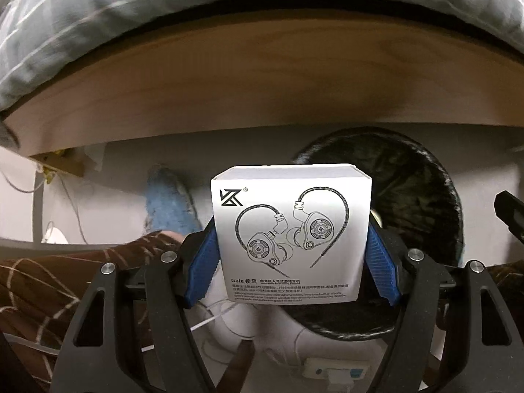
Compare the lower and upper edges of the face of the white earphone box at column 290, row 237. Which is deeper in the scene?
Lower.
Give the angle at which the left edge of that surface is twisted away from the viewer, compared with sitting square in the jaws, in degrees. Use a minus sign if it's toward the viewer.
2
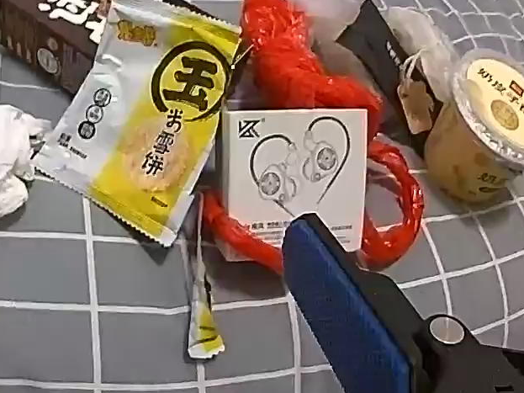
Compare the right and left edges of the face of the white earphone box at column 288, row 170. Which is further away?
Right.
